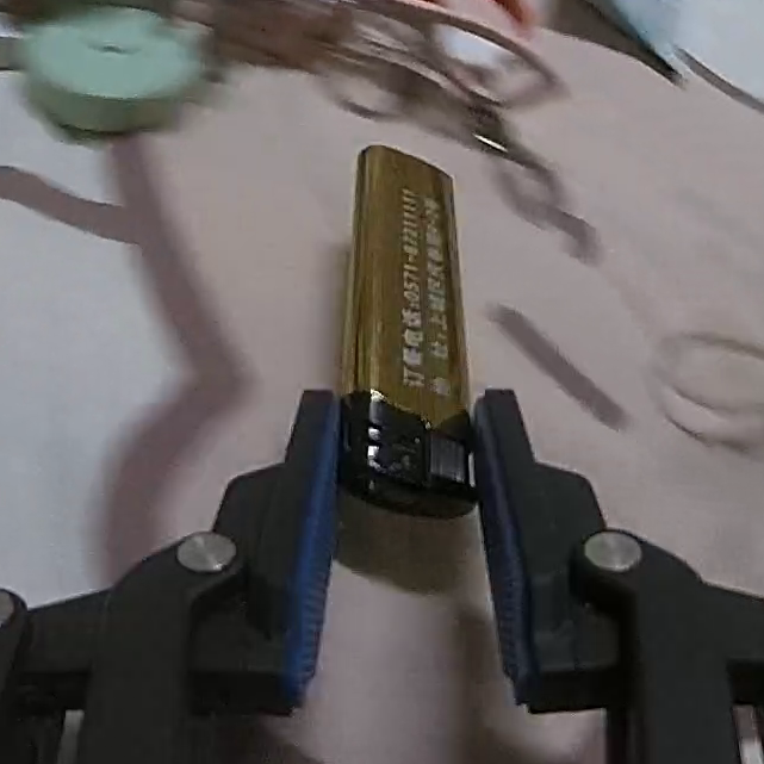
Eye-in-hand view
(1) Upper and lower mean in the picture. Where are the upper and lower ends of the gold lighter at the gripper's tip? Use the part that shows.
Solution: x=408, y=145 and x=403, y=517
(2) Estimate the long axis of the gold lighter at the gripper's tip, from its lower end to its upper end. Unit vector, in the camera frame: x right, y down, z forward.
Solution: [0.03, -0.86, 0.52]
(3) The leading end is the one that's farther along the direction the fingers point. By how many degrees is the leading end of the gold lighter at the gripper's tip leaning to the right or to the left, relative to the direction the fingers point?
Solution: 1° to the right.
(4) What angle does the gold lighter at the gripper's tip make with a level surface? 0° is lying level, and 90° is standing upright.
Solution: 1°.
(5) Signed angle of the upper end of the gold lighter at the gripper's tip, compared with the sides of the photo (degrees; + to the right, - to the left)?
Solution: 1
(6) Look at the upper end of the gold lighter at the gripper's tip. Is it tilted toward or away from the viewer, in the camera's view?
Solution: Away from the viewer.
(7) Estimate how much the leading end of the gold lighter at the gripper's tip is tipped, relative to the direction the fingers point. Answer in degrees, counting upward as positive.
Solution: 32
